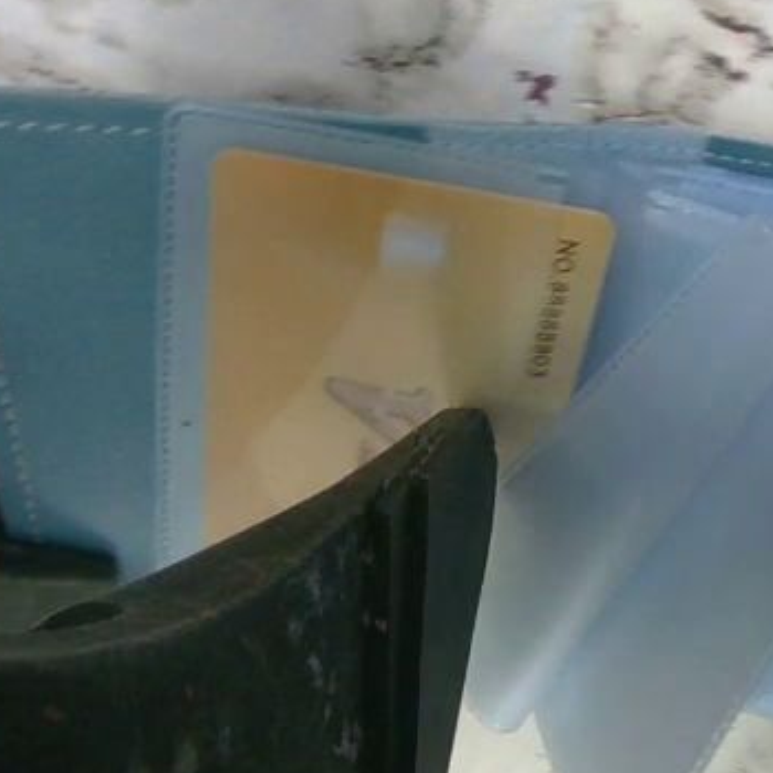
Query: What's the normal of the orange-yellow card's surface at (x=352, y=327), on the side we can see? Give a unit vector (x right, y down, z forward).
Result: (-0.04, 0.57, -0.82)
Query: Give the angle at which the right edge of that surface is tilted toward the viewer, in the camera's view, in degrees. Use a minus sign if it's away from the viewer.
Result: 5
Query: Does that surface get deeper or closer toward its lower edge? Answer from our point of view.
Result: deeper
